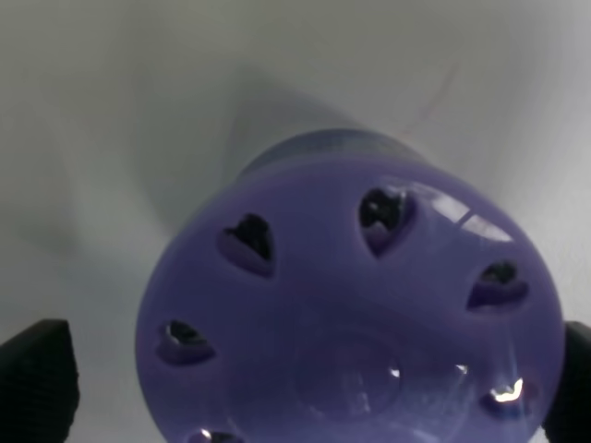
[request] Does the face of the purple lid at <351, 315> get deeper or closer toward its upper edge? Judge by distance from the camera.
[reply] closer
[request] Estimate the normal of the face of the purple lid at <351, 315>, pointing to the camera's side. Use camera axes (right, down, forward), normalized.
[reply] x=-0.02, y=0.29, z=-0.96
